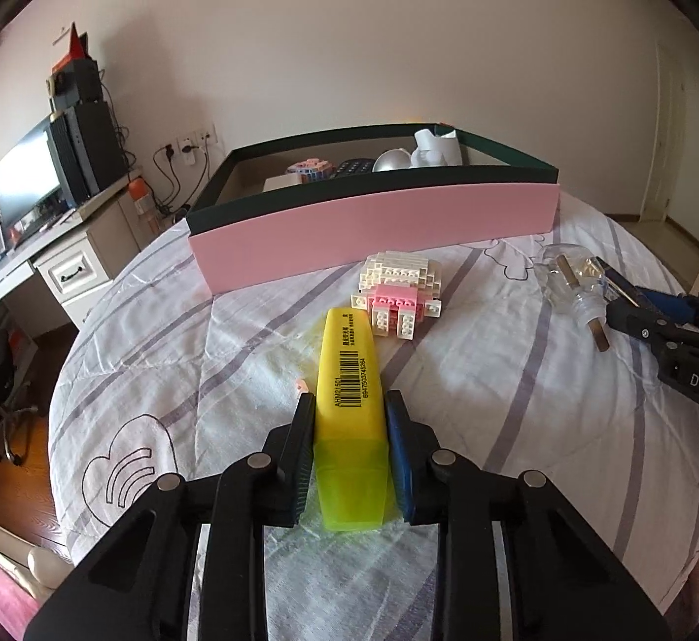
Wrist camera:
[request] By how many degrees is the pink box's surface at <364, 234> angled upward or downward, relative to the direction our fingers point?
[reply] Downward by 25°.
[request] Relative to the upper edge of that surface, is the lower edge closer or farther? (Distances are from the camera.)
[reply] Farther.
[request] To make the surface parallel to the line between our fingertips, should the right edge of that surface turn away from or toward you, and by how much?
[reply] Turn it toward me by 12°.
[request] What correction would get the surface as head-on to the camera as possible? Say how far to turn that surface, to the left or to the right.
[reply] Turn it to the left by 16°.
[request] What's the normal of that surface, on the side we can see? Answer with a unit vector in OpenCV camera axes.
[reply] (0.21, 0.63, -0.75)
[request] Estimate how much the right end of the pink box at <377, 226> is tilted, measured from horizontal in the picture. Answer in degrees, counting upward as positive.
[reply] 10
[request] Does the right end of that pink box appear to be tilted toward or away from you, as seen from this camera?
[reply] Away from me.
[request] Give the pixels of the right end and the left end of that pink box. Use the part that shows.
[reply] <562, 206> and <196, 270>
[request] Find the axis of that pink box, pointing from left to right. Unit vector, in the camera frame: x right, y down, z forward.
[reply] (0.97, -0.23, 0.08)
